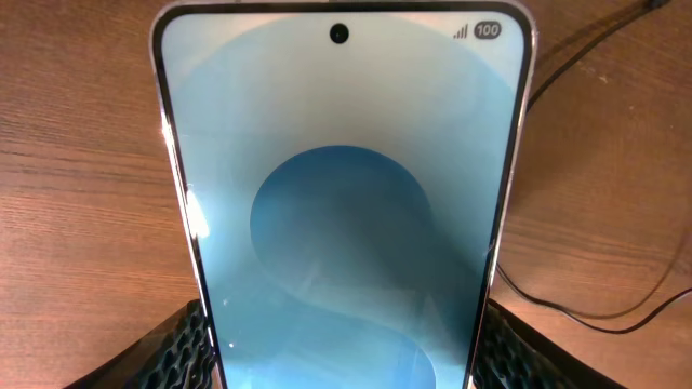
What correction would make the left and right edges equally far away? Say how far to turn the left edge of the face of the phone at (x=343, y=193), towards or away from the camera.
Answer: turn it towards the camera by 2 deg
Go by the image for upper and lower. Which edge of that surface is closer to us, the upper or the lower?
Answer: upper
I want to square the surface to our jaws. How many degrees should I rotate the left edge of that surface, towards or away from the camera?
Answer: turn it towards the camera by 1 deg
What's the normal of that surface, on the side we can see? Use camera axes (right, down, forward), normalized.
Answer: x=-0.02, y=0.36, z=-0.93
